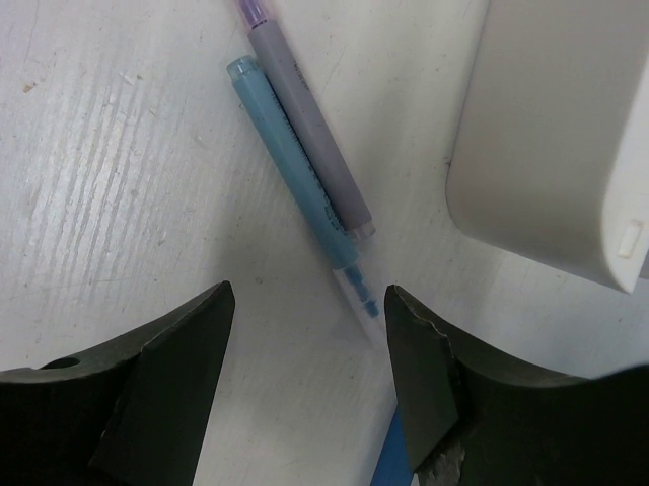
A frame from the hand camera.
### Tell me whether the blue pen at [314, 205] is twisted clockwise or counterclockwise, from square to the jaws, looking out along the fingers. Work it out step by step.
Ends: upper [239, 58]; lower [384, 342]
Axis, lower to upper (right, down, forward): (-0.44, -0.84, -0.32)
Fingers: (0.01, -0.77, 0.64)
Result: Counterclockwise.

